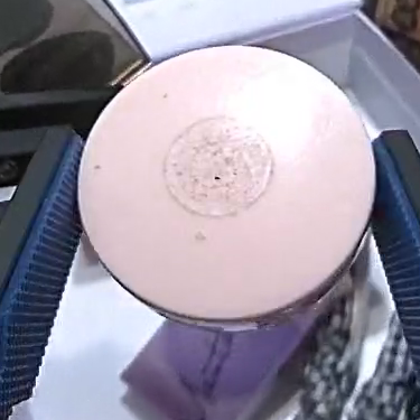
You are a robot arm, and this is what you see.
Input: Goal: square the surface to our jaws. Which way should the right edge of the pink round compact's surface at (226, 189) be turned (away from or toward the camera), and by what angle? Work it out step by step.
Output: Normal (right, down, forward): (-0.14, -0.28, -0.95)
Line between the fingertips: (1.00, 0.01, -0.02)
Result: Turn it 7° away from the camera
